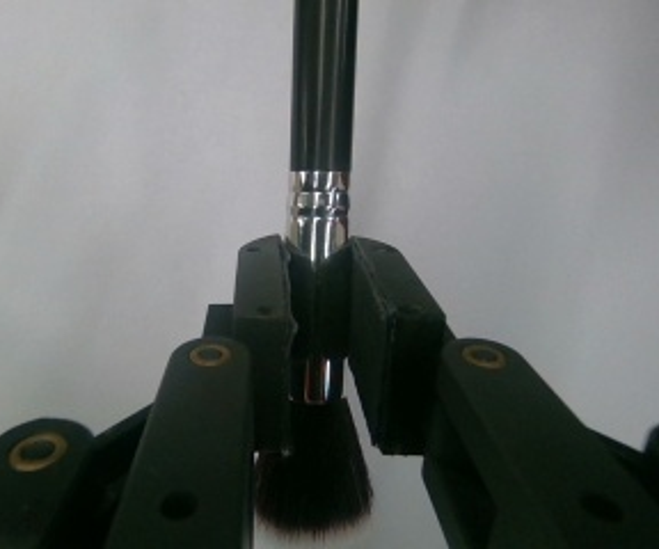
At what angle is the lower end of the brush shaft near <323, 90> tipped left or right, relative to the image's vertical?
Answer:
left by 2 deg
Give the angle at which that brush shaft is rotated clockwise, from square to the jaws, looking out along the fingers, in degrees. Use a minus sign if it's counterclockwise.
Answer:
1
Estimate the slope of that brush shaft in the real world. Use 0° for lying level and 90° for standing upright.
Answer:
25 deg
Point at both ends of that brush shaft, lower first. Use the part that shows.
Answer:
<319, 171> and <327, 0>
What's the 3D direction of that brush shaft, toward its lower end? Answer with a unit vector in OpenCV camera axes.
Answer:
[-0.05, 0.98, 0.19]
